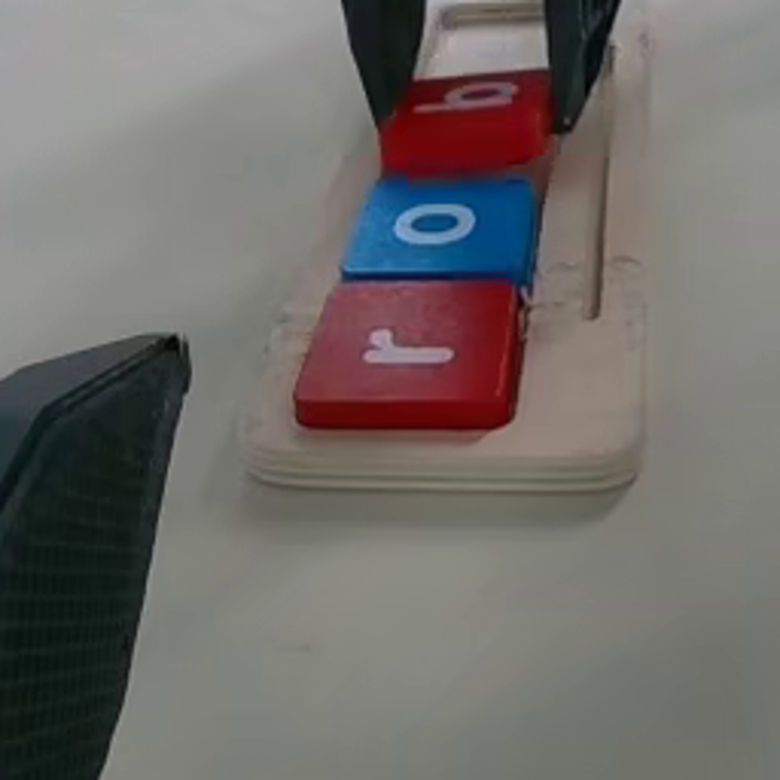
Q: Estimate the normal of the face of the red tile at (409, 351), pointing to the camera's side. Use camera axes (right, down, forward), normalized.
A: (-0.14, -0.76, -0.64)
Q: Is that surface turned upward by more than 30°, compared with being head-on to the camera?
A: Yep.
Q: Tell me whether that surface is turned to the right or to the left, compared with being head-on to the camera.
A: Left.
